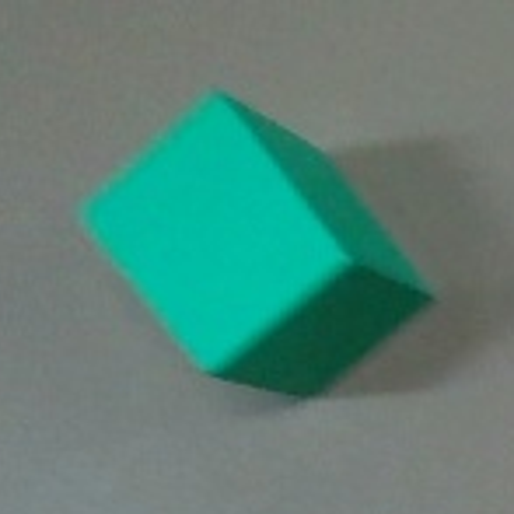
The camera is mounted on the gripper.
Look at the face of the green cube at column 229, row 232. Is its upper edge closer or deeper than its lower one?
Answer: deeper
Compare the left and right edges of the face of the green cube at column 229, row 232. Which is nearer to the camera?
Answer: right
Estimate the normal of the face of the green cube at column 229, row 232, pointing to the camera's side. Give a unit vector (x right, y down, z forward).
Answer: [-0.47, -0.14, -0.87]
